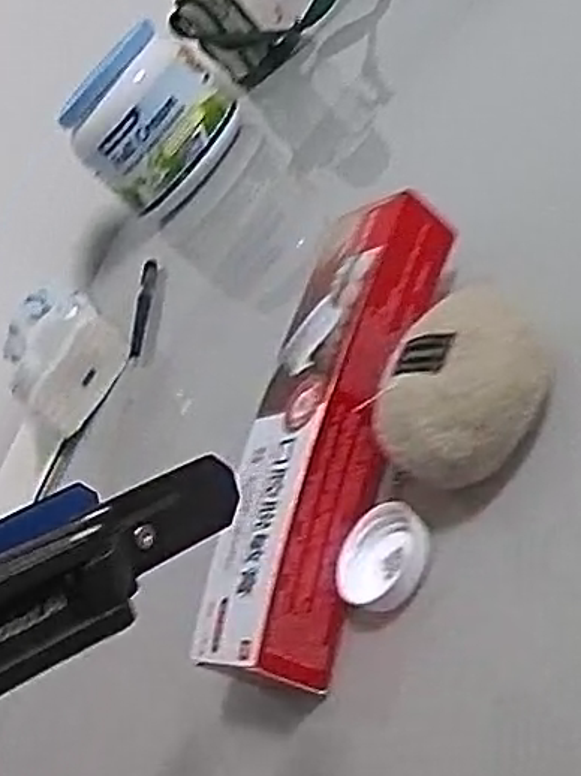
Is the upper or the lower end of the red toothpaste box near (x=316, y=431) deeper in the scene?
upper
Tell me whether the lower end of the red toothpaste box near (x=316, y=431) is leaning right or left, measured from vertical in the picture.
left
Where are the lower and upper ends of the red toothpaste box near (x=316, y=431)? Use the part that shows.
(x=255, y=680) and (x=405, y=190)
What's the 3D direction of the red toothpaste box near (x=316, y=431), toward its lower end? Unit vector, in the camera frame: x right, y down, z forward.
x=-0.31, y=0.87, z=-0.38
